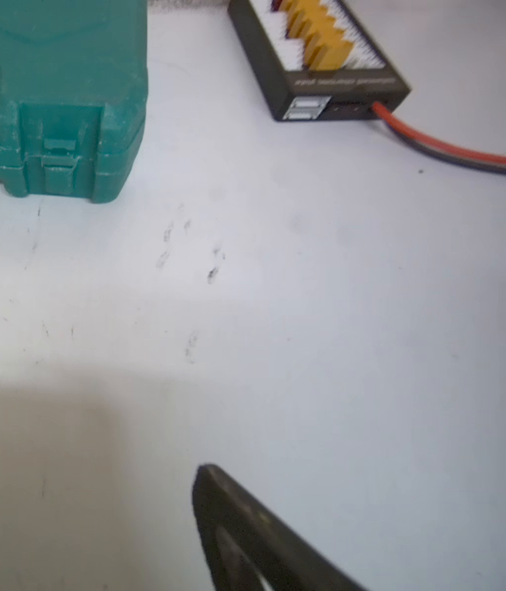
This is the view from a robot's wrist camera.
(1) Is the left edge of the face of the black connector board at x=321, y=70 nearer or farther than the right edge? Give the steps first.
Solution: Normal (right, down, forward): x=0.41, y=-0.48, z=-0.78
Result: nearer
